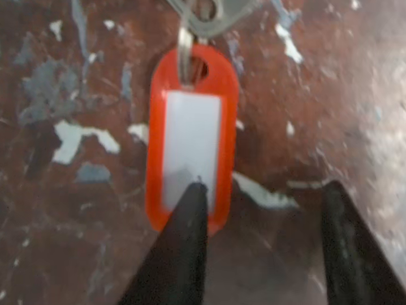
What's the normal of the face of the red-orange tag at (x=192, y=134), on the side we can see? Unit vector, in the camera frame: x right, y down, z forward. [-0.14, 0.44, -0.89]
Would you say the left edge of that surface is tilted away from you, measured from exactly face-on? Yep
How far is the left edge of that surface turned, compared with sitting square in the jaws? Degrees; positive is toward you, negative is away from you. 0
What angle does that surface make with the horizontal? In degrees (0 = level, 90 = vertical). 2 degrees
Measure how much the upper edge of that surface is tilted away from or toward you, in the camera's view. 24 degrees toward
